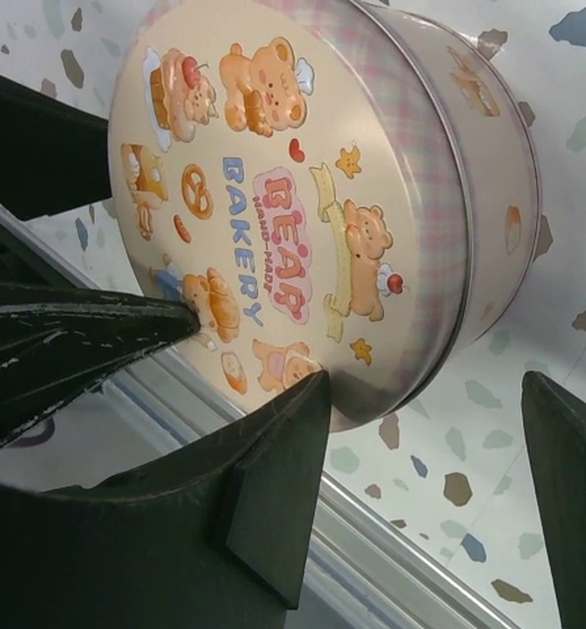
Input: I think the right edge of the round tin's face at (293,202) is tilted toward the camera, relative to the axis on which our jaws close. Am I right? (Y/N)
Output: Y
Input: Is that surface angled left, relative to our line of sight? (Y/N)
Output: Y
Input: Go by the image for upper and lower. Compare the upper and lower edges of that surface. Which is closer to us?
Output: Upper.
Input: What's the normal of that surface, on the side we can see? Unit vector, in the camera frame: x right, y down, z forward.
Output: x=-0.69, y=0.31, z=-0.66
